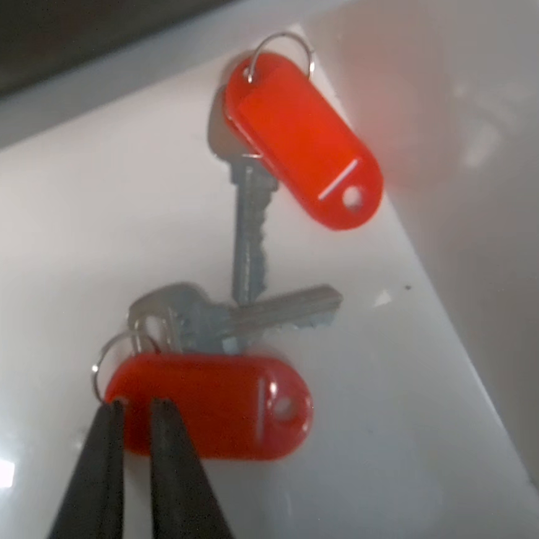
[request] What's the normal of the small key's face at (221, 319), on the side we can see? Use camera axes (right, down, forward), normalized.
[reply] x=0.33, y=-0.04, z=-0.94
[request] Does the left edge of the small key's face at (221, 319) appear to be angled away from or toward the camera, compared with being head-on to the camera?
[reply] toward the camera
